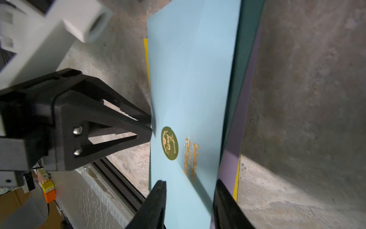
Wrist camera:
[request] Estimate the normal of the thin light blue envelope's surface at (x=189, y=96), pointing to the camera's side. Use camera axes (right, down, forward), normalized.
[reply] (-0.77, 0.12, -0.63)
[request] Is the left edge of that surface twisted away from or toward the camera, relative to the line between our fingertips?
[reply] Away.
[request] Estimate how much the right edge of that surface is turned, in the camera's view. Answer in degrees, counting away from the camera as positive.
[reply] -47
